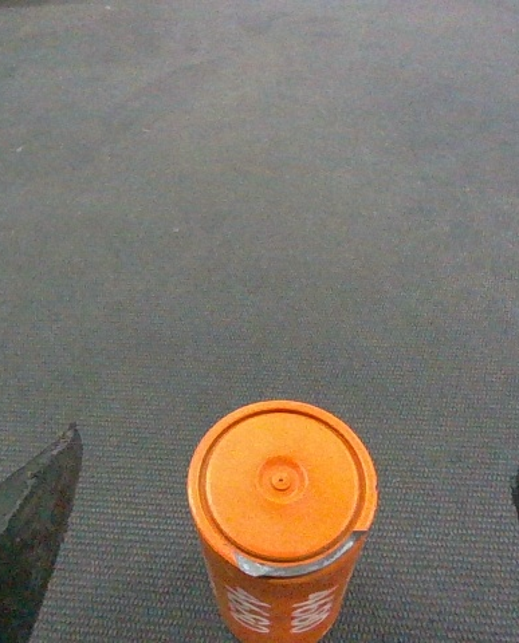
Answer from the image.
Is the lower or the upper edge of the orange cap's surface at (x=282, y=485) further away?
upper

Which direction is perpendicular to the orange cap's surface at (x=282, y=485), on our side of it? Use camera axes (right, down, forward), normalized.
x=-0.02, y=-0.71, z=-0.70

